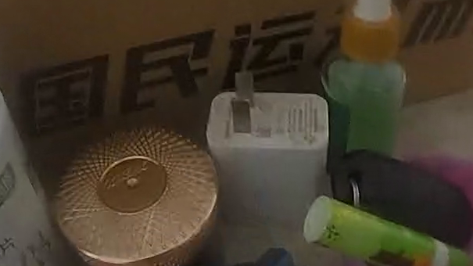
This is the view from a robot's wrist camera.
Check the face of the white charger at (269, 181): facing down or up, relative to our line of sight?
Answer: down
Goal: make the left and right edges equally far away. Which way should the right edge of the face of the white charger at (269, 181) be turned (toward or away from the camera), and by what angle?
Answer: turn it away from the camera by 2°
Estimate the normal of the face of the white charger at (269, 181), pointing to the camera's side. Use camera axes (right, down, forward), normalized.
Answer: [-0.07, 0.71, -0.70]
